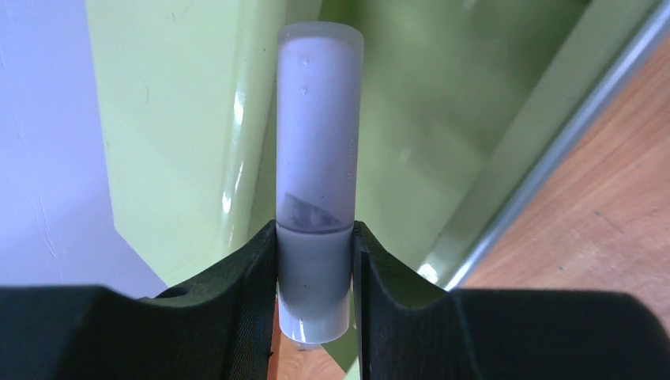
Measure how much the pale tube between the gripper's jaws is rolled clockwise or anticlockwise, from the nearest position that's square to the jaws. clockwise by 3 deg
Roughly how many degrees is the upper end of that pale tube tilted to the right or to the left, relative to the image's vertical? right by 2 deg
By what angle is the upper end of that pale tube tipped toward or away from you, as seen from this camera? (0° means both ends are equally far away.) toward by 12 deg
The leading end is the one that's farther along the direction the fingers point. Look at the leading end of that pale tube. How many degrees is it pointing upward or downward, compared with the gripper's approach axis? up by 51 deg
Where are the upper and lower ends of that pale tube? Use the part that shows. (322, 21) and (312, 343)
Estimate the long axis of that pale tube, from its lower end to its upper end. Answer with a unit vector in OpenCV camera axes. x=0.04, y=-0.98, z=-0.19
